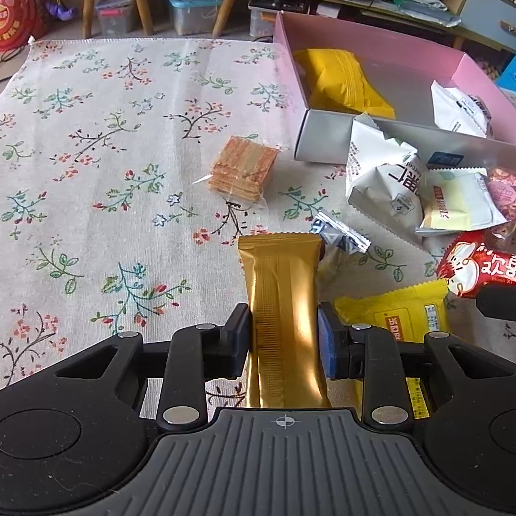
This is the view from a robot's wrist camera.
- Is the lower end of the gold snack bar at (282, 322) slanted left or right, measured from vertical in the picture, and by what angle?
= 4° right
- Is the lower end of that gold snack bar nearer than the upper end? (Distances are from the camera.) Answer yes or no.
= yes
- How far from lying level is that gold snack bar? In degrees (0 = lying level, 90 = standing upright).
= 0°
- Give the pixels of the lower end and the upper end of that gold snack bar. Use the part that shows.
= (289, 410) and (277, 233)
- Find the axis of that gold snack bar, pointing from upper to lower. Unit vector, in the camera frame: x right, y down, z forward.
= x=0.02, y=0.87, z=-0.50
